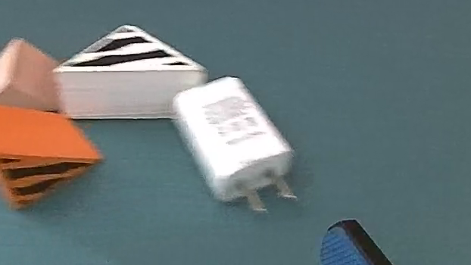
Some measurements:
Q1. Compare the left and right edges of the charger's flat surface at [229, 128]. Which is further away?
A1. Right.

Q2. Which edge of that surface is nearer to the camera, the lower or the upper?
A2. Lower.

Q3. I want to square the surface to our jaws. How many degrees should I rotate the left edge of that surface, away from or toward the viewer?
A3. Turn it 2 degrees toward the viewer.

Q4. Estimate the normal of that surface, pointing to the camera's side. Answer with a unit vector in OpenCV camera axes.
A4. [0.15, -0.61, -0.78]

